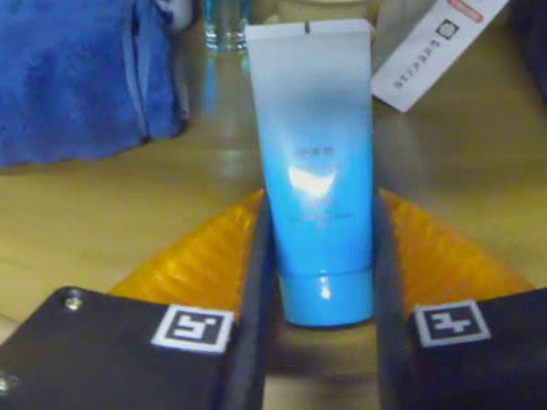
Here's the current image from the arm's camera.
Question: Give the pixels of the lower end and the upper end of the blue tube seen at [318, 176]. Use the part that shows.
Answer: [329, 328] and [309, 20]

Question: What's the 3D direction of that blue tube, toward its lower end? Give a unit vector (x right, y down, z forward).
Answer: x=0.07, y=0.93, z=0.36

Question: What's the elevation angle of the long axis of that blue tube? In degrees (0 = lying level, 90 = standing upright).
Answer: 59°

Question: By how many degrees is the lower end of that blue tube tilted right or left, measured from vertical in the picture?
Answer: Right by 4°

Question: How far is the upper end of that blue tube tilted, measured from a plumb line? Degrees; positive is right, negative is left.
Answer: -9

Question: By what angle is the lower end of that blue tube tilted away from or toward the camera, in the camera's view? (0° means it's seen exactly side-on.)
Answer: Away from the camera by 20°

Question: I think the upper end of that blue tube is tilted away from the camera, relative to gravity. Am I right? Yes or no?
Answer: Yes

